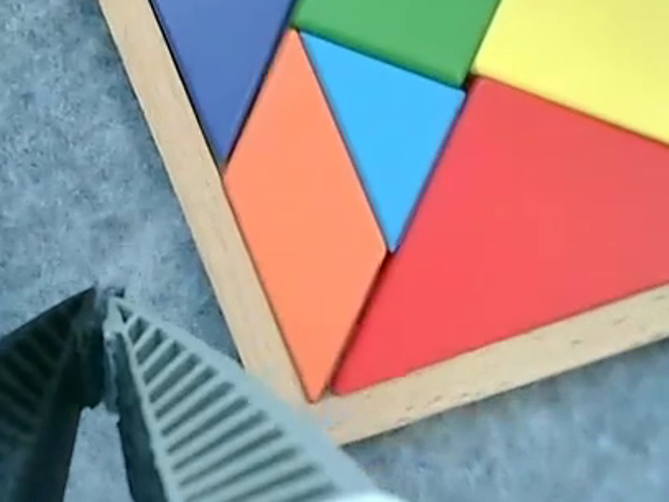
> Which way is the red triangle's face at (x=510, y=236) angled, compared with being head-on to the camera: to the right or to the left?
to the right
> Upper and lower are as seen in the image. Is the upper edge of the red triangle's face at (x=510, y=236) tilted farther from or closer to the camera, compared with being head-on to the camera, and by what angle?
closer to the camera by 2 deg
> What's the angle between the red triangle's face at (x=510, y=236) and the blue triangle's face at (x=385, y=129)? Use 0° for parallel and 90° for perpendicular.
2 deg
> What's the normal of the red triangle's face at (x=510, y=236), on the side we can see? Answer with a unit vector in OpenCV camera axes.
x=0.07, y=0.05, z=-1.00
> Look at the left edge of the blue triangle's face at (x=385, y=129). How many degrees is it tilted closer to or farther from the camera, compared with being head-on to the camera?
closer to the camera by 6 deg
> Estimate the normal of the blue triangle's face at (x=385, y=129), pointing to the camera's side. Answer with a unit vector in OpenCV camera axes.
x=0.03, y=0.04, z=-1.00
